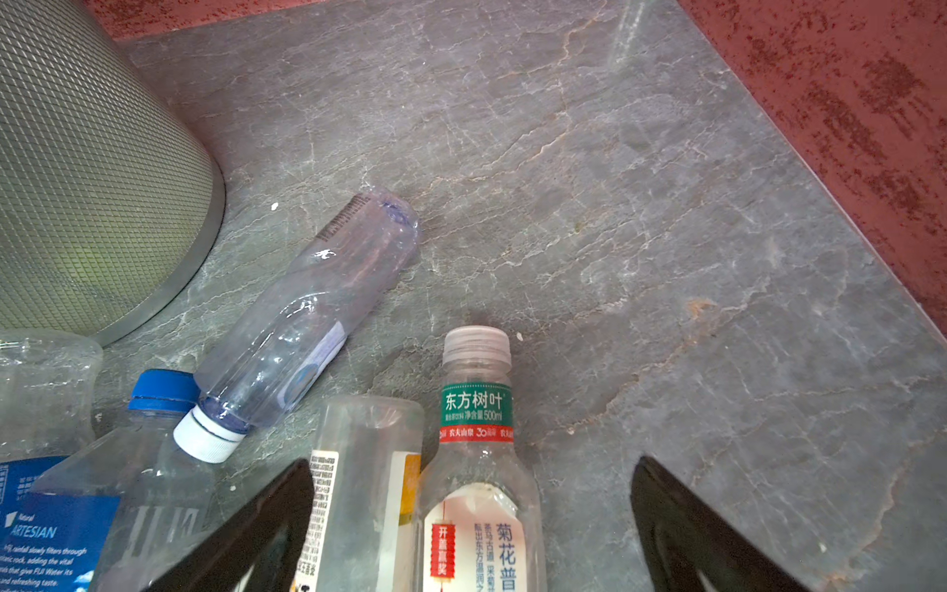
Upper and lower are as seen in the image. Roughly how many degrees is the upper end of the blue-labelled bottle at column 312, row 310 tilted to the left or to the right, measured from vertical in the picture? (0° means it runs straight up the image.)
right by 40°
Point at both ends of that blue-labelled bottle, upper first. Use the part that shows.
column 404, row 200 and column 191, row 455
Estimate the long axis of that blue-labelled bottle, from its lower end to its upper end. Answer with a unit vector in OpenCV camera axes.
x=0.57, y=-0.78, z=0.28
